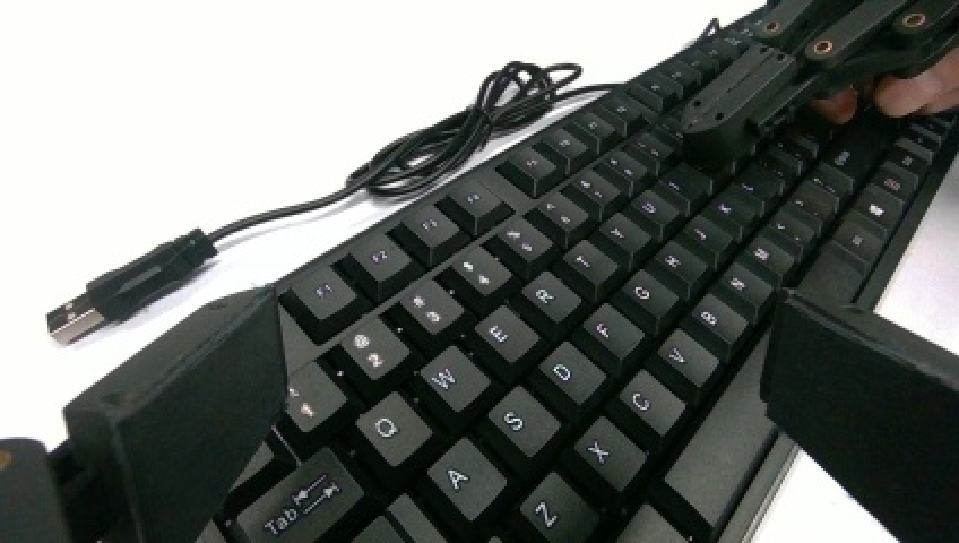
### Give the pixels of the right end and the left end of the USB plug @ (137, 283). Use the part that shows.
(211, 241) and (49, 332)

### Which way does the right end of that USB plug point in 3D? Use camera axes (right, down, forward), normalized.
[0.72, -0.55, 0.43]

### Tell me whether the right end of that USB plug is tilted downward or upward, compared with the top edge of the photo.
Up.

